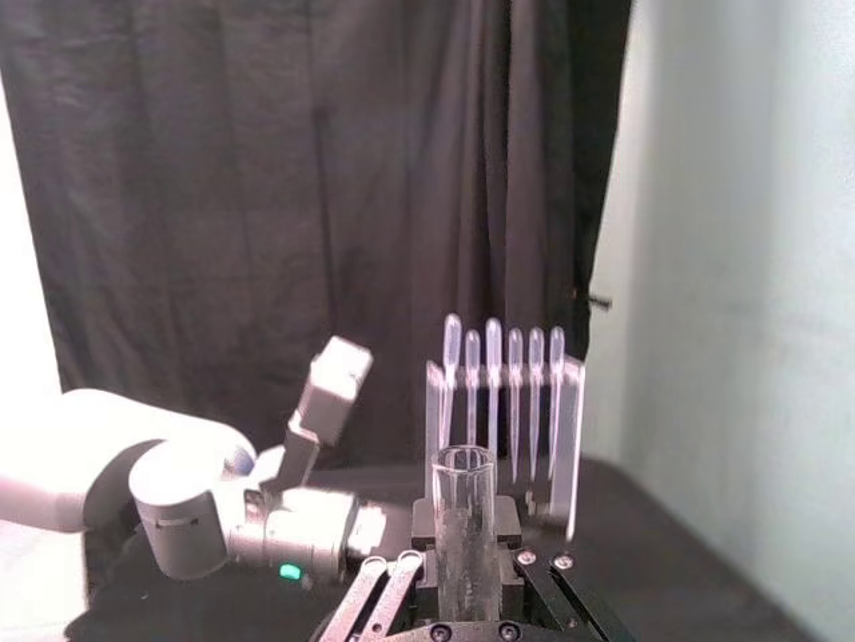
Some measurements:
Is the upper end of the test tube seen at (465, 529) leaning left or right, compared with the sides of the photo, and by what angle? Left by 1 deg
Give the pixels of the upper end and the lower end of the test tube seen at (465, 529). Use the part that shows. (463, 446) and (468, 620)
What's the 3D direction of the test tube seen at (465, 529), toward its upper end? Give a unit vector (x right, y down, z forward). x=-0.02, y=-0.99, z=0.11
